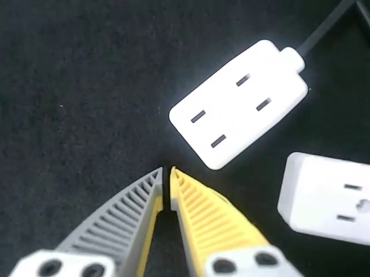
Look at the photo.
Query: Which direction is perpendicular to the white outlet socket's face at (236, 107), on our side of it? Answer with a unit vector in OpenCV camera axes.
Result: (-0.03, -0.04, -1.00)
